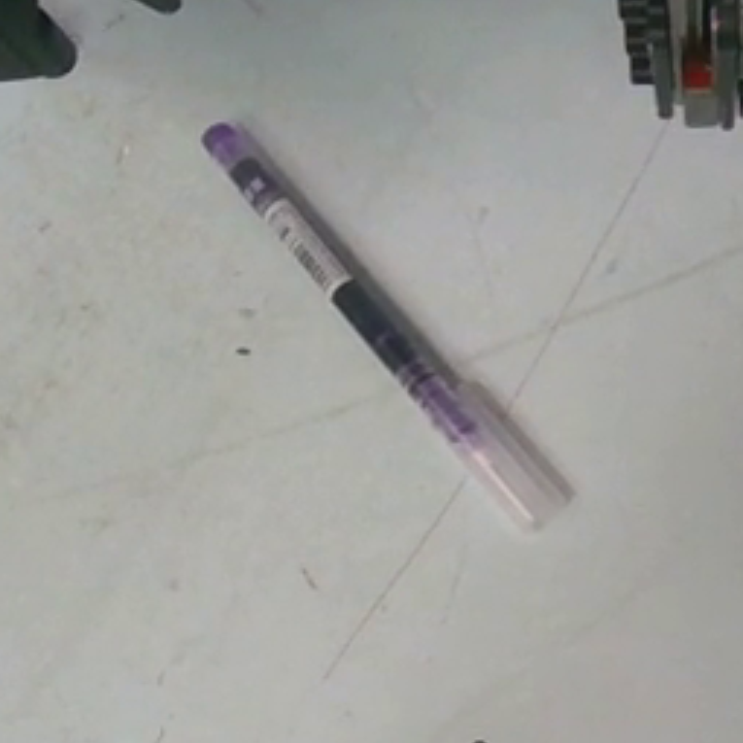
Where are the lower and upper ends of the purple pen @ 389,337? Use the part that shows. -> 551,516 and 205,132
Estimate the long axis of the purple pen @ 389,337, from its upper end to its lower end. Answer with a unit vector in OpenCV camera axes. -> (0.61, 0.71, -0.35)
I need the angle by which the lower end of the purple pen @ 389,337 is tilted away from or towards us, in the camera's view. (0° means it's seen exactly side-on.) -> Towards by 22 deg
